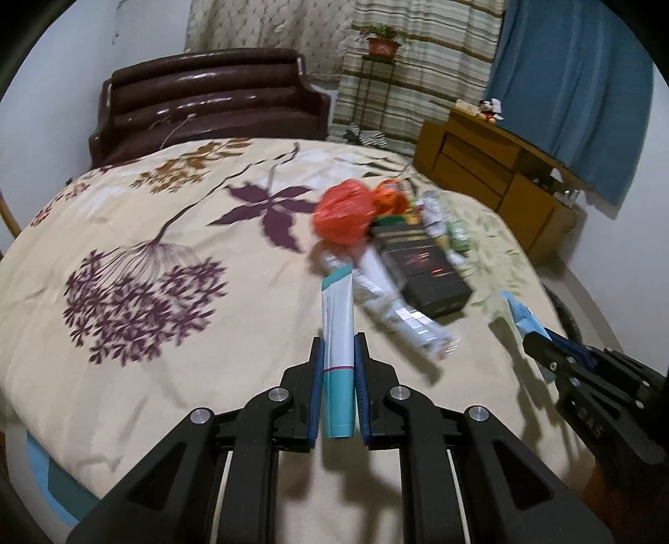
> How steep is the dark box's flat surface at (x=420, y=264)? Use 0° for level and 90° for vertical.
2 deg.
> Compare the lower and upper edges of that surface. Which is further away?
Upper.
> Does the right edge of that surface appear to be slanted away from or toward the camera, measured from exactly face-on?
Away.
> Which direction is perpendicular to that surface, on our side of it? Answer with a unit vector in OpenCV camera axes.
(0.13, -0.69, -0.71)
